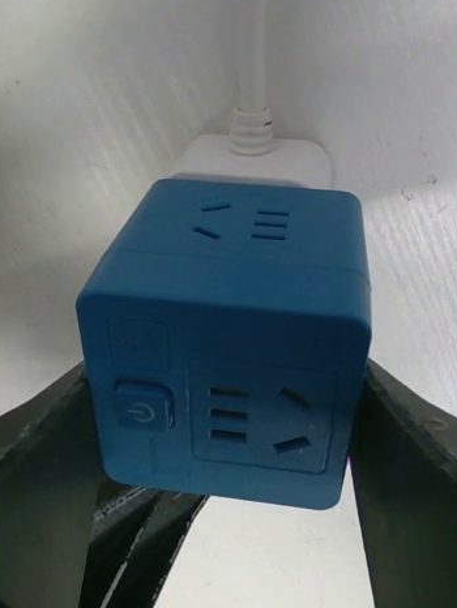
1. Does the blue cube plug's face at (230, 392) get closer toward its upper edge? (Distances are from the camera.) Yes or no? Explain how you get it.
Normal (right, down, forward): [-0.13, 0.53, -0.84]
Result: yes
